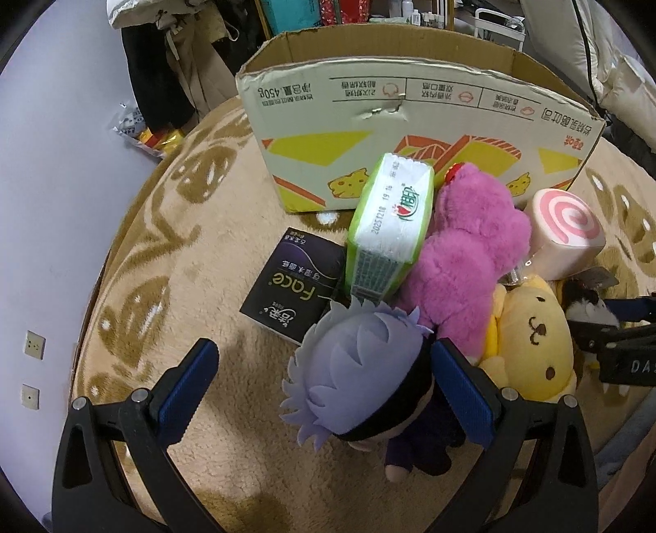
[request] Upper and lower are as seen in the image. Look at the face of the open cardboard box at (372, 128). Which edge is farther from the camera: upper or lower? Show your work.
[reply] Normal (right, down, forward): (-0.02, 0.91, -0.42)
Result: Lower
